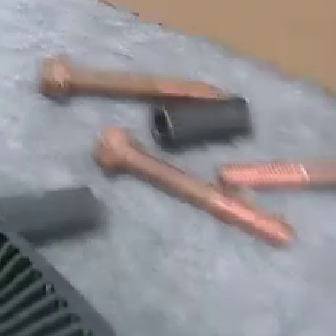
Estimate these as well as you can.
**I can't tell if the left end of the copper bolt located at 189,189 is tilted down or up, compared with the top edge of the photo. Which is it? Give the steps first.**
Ends: left 97,143; right 292,240
Result: up

